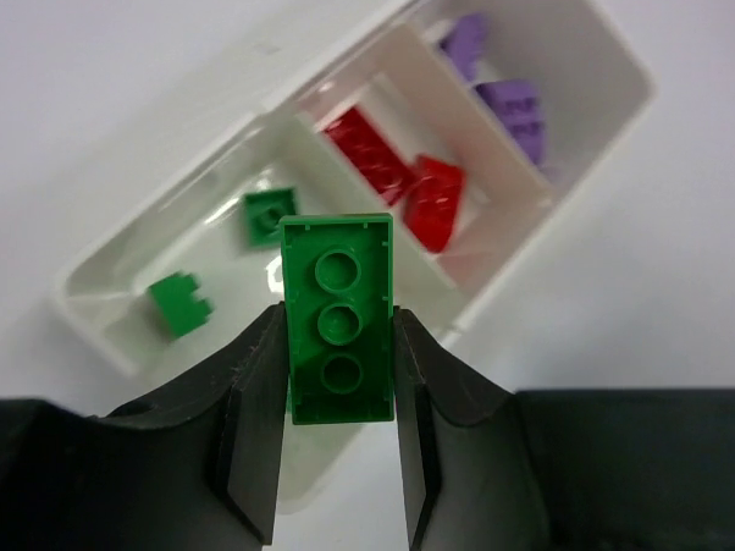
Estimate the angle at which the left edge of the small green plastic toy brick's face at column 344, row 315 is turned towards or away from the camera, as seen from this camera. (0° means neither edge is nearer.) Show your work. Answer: Normal (right, down, forward): [0.07, 0.21, -0.98]
Result: Towards by 2°
